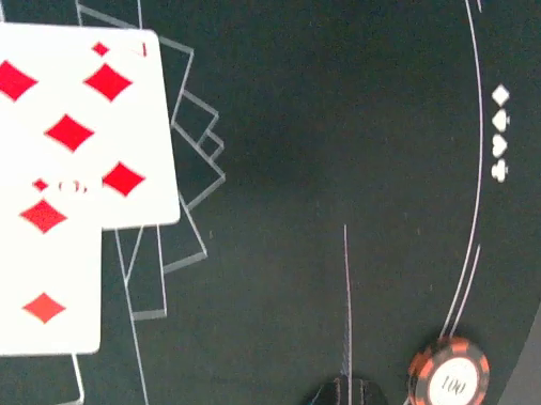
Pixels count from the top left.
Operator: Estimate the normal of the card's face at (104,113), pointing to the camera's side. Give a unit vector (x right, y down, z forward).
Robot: x=0.18, y=0.04, z=-0.98
